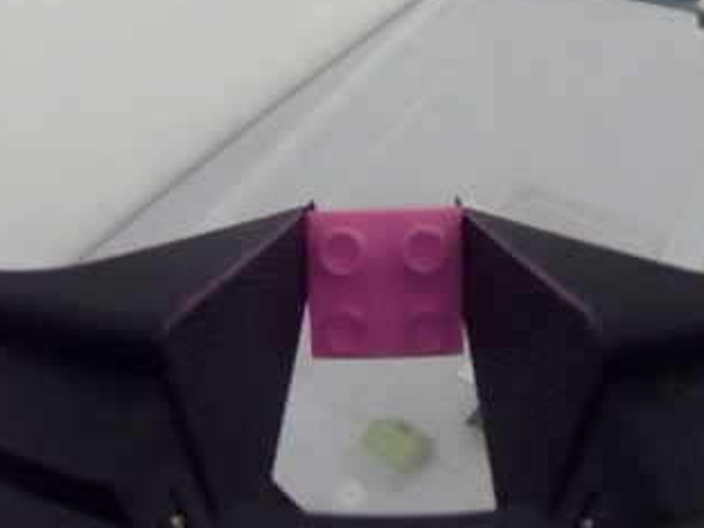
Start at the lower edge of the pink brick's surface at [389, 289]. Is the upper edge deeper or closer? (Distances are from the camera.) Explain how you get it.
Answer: Normal (right, down, forward): x=-0.09, y=0.19, z=-0.98
Result: closer
